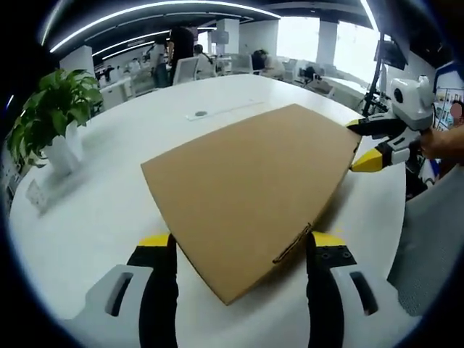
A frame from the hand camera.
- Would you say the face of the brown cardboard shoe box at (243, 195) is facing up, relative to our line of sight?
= Yes.
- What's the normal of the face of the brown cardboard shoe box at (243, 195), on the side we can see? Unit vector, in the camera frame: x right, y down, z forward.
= (0.00, -0.67, -0.74)
